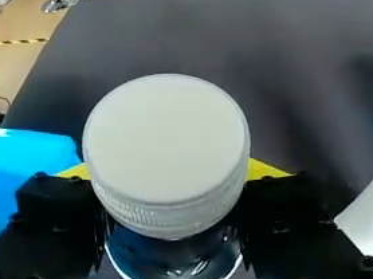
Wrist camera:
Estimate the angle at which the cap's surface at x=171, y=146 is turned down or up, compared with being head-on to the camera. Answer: up by 23 degrees
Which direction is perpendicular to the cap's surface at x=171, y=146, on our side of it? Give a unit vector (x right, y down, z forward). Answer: x=0.03, y=-0.42, z=-0.91
